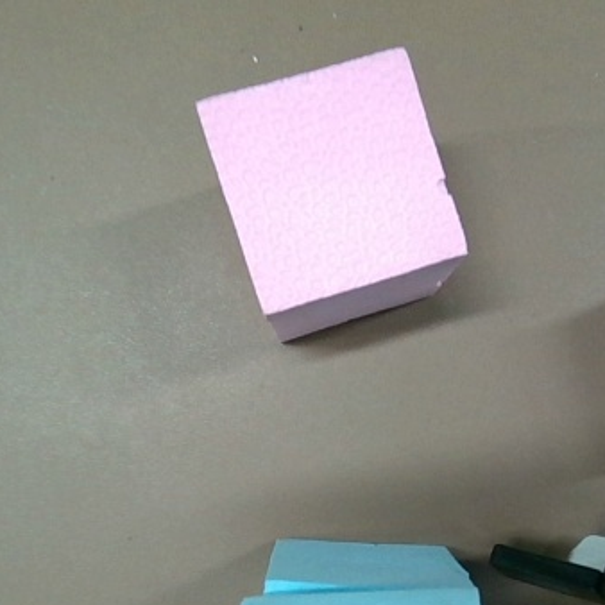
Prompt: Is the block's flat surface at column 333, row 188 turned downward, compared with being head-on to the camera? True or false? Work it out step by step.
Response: Normal (right, down, forward): (-0.03, -0.16, -0.99)
Result: False

